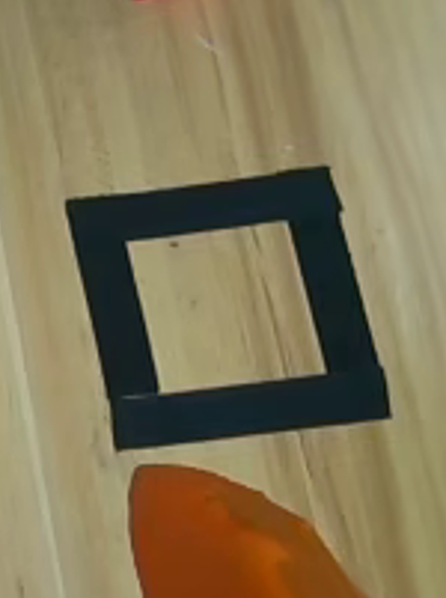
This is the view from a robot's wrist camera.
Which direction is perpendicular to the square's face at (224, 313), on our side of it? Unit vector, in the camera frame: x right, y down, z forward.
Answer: [0.29, -0.34, -0.89]
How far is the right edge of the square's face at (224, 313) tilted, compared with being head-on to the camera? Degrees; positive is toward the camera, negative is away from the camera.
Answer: -18
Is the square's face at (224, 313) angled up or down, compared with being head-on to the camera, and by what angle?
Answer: 20 deg up
